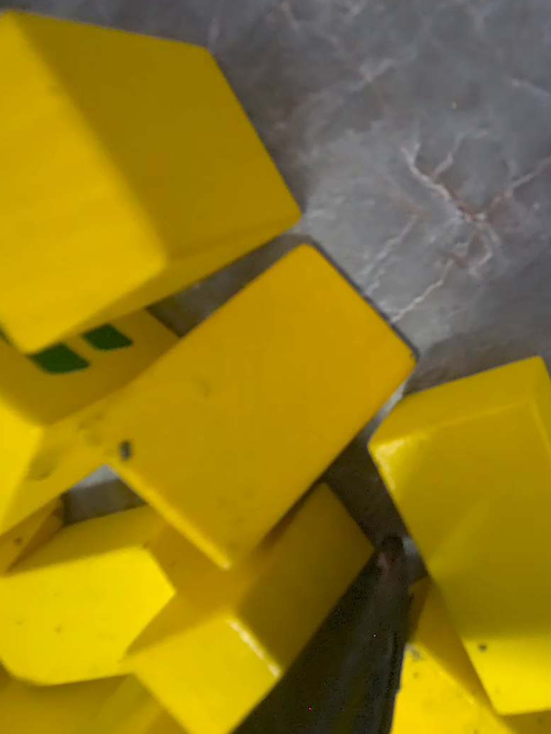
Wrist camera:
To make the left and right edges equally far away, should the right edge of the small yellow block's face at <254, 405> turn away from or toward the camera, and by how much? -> turn it away from the camera by 2°
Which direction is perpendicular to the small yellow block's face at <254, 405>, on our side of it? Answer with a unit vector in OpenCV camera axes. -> (-0.01, -0.05, -1.00)
